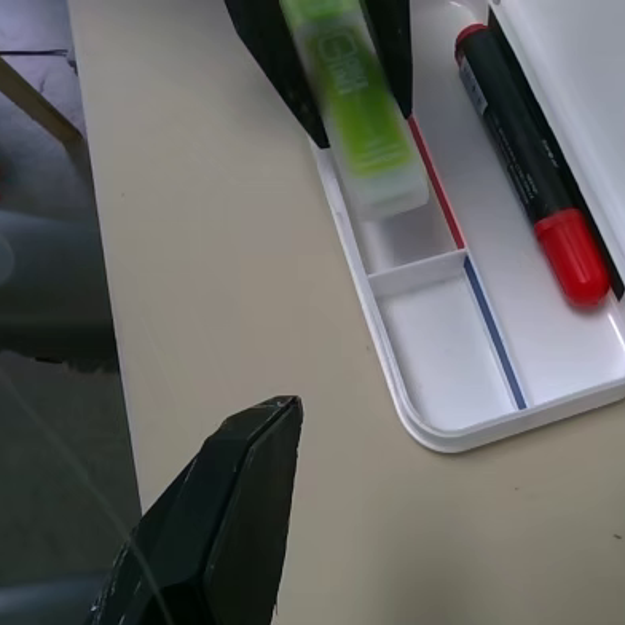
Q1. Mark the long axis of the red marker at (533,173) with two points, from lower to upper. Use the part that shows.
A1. (595,305) and (464,29)

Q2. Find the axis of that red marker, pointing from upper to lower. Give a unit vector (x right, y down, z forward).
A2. [0.26, 0.85, -0.45]

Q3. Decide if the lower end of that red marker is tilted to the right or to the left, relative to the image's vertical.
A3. to the right

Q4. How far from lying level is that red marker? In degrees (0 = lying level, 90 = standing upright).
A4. 0 degrees

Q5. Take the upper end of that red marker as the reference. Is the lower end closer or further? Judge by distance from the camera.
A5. closer

